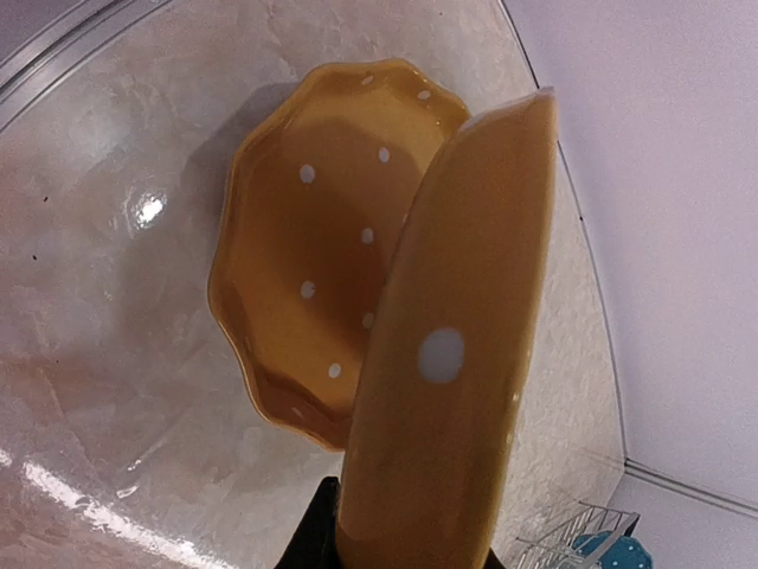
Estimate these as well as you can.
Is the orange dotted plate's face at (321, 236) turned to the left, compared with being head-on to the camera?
no
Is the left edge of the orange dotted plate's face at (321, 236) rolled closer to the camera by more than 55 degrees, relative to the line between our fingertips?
no
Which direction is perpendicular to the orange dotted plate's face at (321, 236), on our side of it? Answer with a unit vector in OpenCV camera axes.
[0.64, 0.16, -0.75]
